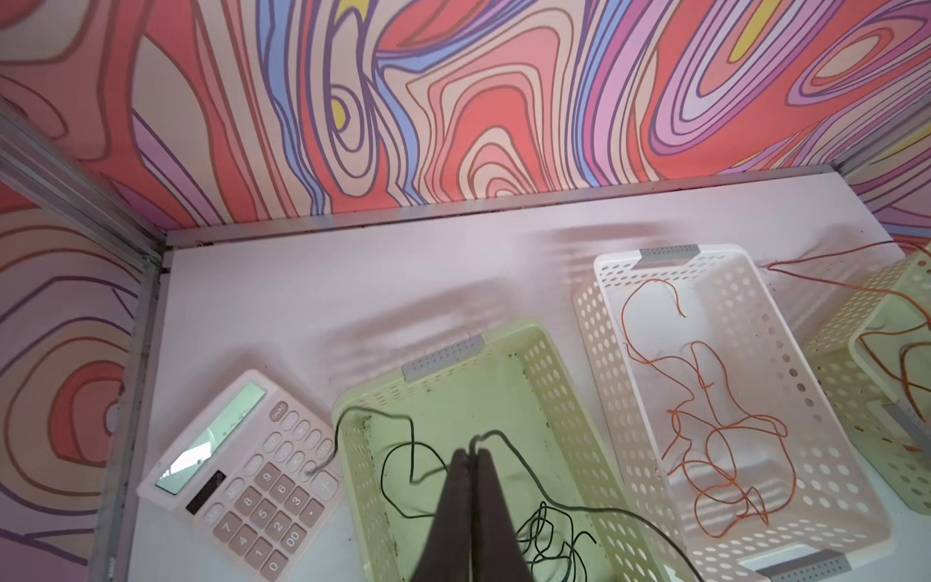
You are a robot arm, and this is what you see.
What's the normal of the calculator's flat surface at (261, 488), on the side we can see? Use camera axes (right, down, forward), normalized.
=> (0.20, -0.31, -0.93)
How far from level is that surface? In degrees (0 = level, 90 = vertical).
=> 9°
